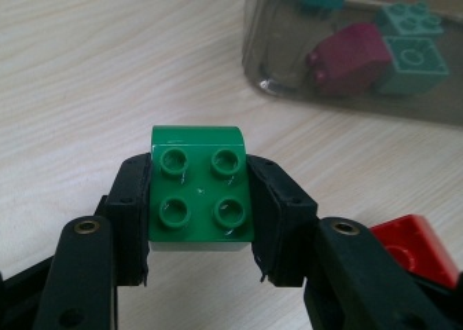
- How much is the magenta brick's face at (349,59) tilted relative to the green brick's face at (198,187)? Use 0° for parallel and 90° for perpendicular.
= 88°
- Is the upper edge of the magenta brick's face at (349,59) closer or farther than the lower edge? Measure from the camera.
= Closer
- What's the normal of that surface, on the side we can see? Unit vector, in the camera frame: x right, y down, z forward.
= (-0.13, 0.90, -0.41)
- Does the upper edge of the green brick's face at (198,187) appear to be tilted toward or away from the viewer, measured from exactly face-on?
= Away from the viewer
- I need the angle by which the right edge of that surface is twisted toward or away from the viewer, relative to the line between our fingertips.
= 0°
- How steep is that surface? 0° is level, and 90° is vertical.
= 4°
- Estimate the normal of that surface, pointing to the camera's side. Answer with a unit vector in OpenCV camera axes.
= (0.18, -0.42, -0.89)
